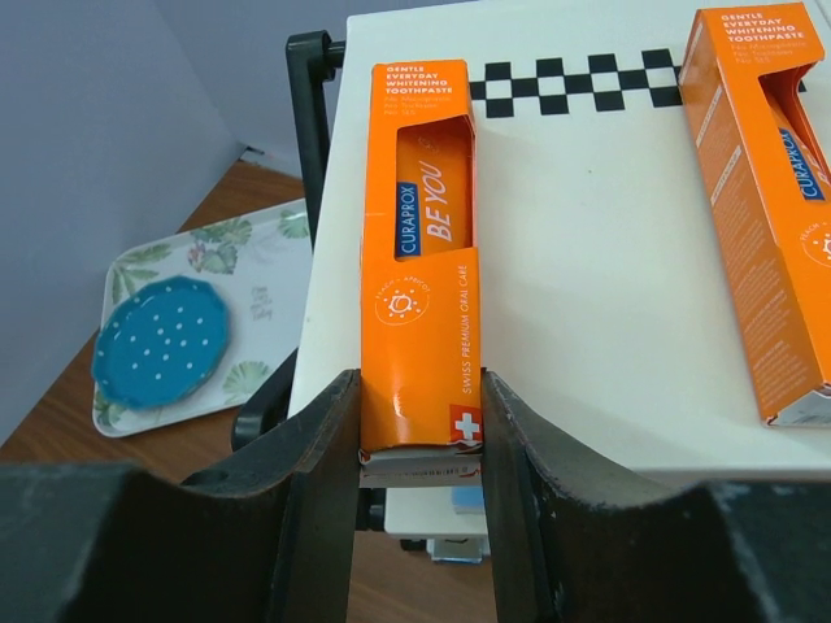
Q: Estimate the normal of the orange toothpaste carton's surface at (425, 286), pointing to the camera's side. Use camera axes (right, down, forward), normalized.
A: (-0.08, -0.47, -0.88)
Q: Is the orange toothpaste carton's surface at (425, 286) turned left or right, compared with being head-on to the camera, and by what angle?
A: left by 4°
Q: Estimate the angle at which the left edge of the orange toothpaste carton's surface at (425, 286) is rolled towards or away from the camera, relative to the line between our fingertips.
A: away by 4°
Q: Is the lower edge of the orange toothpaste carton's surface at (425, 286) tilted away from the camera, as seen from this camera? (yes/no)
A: no
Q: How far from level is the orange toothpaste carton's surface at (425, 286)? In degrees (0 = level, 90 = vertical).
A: 3°
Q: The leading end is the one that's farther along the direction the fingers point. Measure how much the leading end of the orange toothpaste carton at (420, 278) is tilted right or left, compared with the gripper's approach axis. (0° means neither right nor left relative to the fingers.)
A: left by 1°
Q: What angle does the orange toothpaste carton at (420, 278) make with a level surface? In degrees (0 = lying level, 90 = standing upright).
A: 1°
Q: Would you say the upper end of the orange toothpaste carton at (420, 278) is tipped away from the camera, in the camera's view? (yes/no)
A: yes
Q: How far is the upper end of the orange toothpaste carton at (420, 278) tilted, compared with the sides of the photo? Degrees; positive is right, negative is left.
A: -1
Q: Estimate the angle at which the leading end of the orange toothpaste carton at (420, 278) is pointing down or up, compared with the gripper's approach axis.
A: up by 10°
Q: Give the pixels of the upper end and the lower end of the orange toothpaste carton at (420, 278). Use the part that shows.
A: (417, 60) and (423, 484)
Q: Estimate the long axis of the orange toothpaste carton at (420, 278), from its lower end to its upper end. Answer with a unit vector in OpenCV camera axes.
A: (-0.01, -0.86, 0.51)
